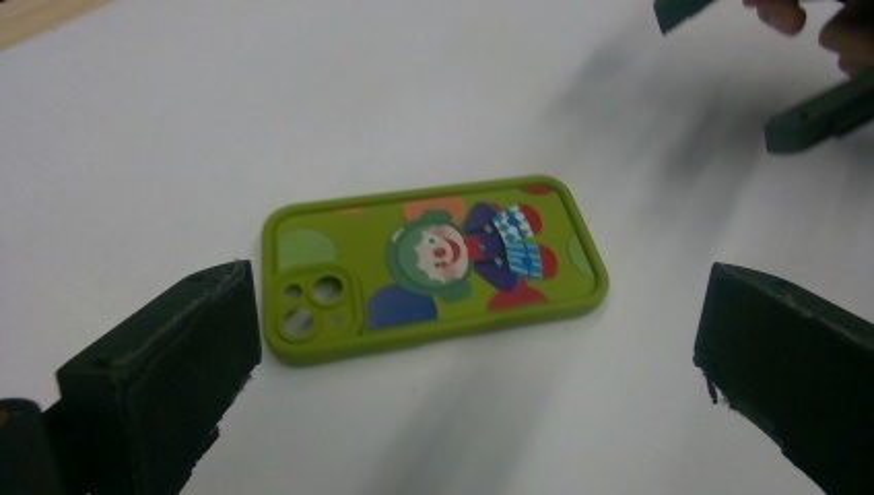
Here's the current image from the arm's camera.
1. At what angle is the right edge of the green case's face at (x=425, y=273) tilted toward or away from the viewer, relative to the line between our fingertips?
4° away from the viewer
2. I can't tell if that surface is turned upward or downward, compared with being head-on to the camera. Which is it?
upward
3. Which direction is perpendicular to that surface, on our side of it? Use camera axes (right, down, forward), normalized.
(0.06, -0.53, -0.84)
